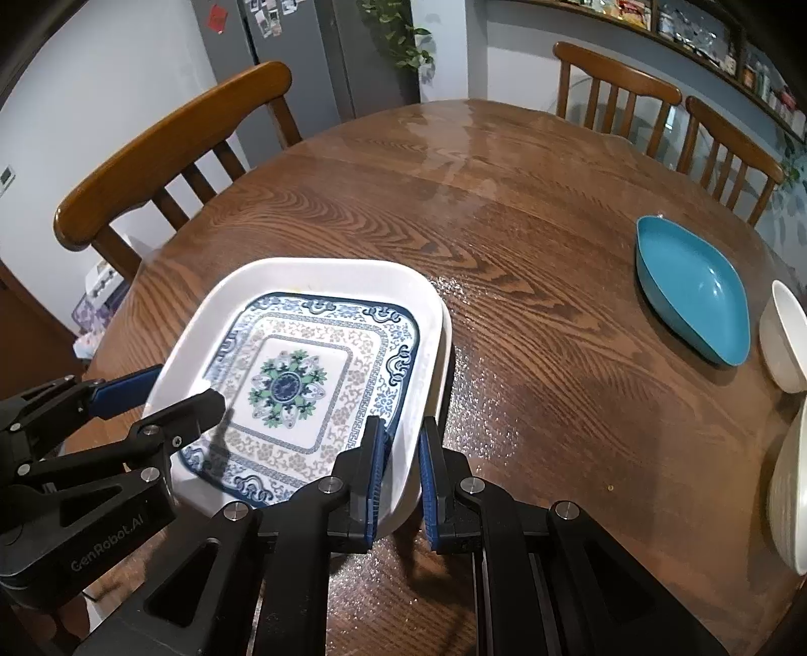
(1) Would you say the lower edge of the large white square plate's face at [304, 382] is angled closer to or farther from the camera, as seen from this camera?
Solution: Closer
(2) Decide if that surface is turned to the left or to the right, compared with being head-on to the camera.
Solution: Left
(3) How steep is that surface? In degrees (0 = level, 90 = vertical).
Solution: 2 degrees
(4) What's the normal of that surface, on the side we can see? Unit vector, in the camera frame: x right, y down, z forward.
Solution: x=-0.13, y=-0.54, z=-0.84
